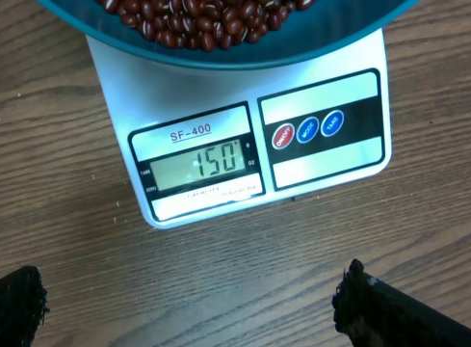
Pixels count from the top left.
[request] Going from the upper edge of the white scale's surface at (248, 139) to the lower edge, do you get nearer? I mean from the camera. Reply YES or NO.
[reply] NO
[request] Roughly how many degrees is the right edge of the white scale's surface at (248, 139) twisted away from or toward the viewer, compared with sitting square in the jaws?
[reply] away from the viewer by 3 degrees
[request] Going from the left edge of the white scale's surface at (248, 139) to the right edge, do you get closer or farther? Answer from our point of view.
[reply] farther
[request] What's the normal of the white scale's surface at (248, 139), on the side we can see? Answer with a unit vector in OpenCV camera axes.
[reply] x=0.17, y=0.29, z=-0.94
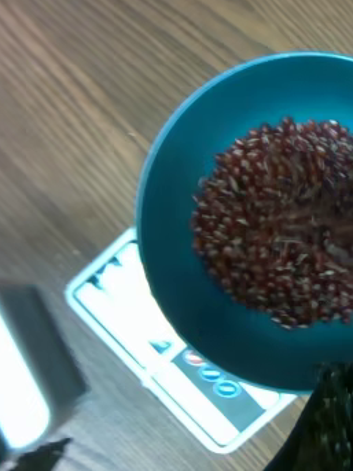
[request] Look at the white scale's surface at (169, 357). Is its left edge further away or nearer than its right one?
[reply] further away
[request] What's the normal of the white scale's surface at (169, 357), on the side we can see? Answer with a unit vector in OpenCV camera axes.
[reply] x=-0.37, y=0.09, z=-0.92
